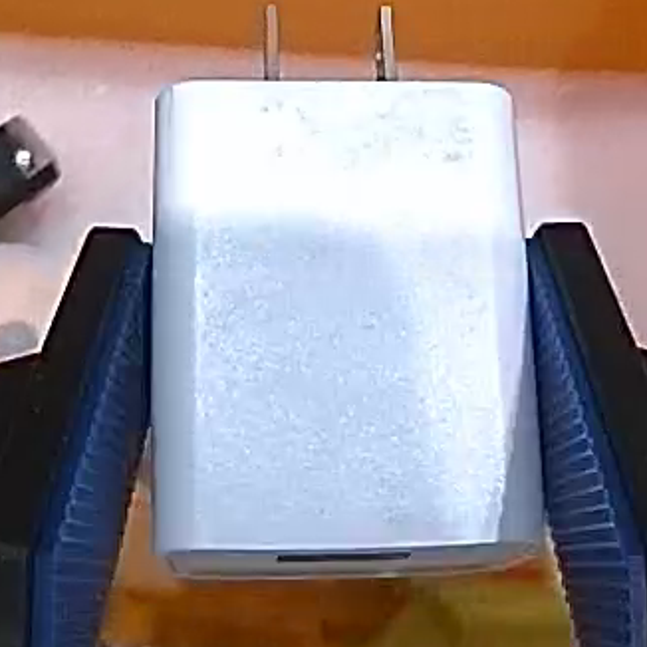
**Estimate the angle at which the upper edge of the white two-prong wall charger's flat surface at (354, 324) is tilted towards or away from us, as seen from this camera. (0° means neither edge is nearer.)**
8° away

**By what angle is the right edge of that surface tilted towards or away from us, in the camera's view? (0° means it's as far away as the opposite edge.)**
1° towards

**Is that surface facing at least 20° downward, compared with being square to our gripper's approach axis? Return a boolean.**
false

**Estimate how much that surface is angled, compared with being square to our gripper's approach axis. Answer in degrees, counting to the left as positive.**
3

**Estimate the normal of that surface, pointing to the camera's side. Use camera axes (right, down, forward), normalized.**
[-0.04, -0.14, -0.99]

